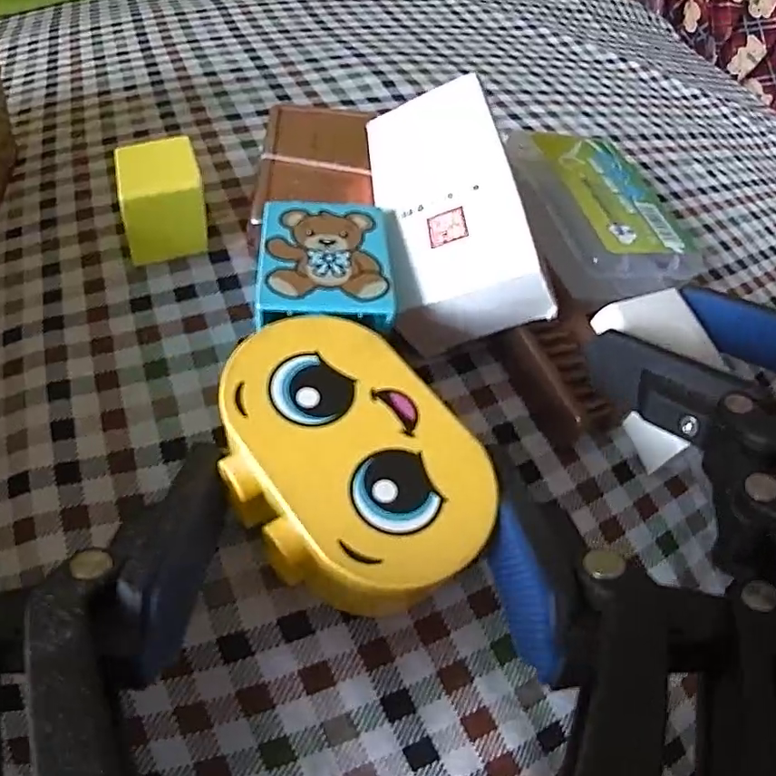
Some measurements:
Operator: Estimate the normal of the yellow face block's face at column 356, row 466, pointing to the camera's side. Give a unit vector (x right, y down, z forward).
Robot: x=0.13, y=-0.55, z=-0.83
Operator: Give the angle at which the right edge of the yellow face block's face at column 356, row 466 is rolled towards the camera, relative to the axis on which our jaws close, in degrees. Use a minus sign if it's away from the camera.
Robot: -3
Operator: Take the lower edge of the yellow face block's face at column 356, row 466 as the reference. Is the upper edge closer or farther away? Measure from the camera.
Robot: farther away
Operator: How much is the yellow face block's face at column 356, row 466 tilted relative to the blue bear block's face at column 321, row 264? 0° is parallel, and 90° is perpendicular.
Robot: 2°
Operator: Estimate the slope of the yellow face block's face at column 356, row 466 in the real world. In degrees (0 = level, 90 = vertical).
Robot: 2°
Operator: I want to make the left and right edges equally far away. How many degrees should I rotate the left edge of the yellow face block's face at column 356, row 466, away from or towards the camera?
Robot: turn it 5° away from the camera
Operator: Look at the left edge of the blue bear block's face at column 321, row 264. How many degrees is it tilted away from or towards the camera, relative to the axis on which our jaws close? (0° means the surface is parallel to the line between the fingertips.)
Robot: 5° towards
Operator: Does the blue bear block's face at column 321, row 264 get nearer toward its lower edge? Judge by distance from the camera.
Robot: yes
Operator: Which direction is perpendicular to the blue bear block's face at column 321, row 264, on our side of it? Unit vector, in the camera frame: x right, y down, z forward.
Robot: x=0.16, y=-0.54, z=-0.82
